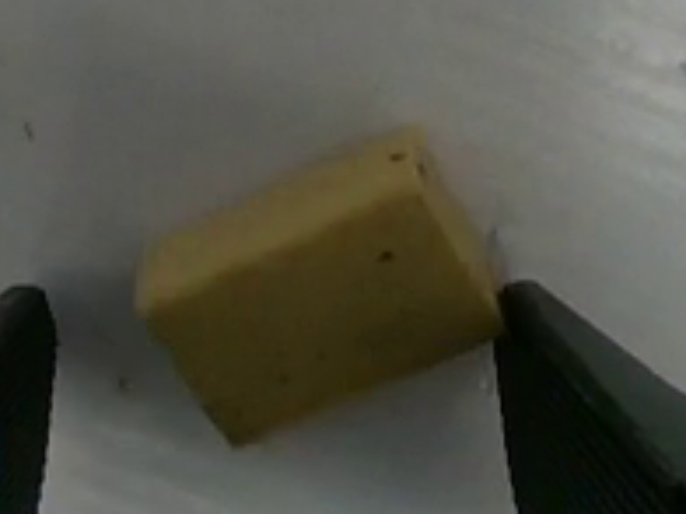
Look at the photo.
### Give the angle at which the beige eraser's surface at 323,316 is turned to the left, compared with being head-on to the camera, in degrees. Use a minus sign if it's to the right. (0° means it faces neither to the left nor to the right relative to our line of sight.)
-1

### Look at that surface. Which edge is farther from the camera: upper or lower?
lower

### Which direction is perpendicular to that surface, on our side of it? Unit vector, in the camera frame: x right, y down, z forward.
x=0.03, y=0.49, z=-0.87

